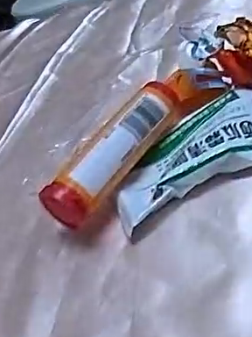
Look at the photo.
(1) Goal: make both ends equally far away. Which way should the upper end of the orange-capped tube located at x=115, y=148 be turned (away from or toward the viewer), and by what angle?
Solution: turn it 27 degrees toward the viewer
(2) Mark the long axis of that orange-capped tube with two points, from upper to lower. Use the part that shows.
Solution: x=178, y=81 and x=54, y=217
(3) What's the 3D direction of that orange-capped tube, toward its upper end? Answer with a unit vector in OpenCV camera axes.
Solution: (0.59, -0.68, 0.44)
